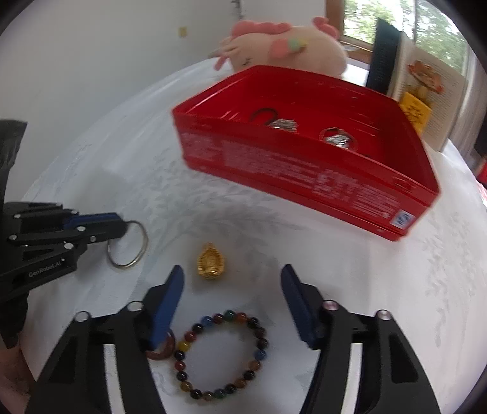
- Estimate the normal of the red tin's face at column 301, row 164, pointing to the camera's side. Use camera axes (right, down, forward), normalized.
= x=-0.44, y=0.71, z=-0.56
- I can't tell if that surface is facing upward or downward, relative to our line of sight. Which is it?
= Down
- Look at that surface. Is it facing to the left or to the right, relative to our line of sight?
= Left
